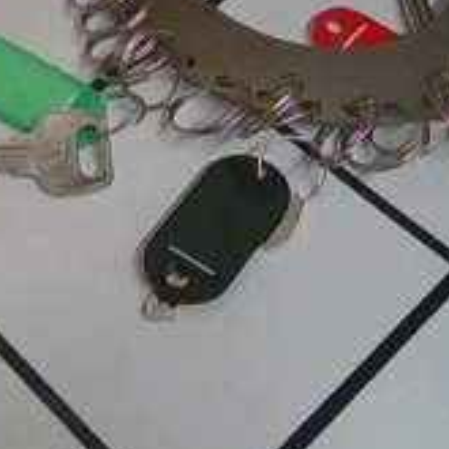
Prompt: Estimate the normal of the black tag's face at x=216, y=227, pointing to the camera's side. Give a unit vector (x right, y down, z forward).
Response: (0.18, -0.51, -0.84)

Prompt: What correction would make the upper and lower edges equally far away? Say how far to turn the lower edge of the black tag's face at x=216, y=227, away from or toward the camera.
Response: Turn it away from the camera by 31 degrees

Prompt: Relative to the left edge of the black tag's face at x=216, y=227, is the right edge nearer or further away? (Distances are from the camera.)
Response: Further away

